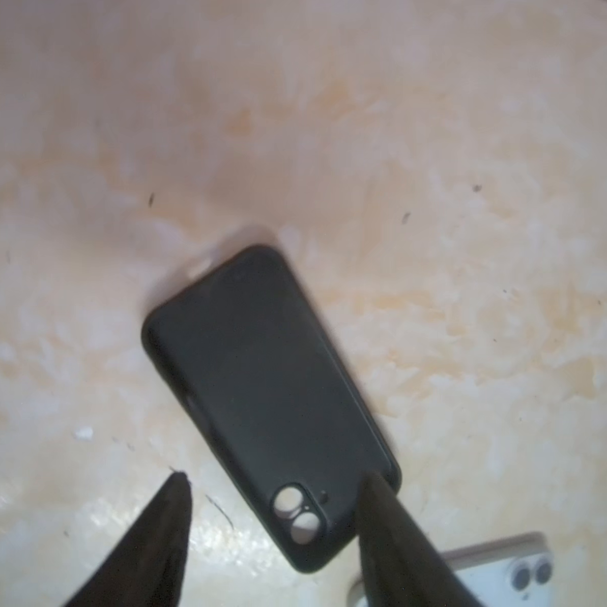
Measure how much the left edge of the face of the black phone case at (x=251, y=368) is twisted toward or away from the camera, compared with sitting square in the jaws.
Toward the camera by 9 deg.
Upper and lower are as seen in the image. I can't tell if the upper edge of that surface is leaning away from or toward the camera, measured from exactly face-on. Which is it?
Toward the camera.
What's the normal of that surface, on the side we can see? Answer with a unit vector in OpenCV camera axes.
[0.26, 0.09, -0.96]
